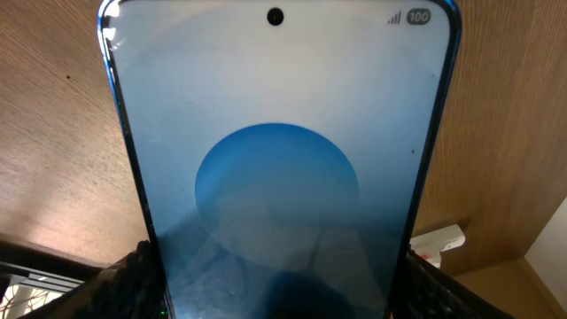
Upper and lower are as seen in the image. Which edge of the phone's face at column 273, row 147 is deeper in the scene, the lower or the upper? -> lower
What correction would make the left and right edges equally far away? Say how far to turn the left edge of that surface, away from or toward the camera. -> turn it 4° toward the camera
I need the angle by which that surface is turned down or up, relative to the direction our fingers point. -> 3° up
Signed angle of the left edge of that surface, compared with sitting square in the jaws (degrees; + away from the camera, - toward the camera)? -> 1
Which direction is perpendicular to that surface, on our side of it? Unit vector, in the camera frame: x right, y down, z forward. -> [-0.03, 0.39, -0.92]
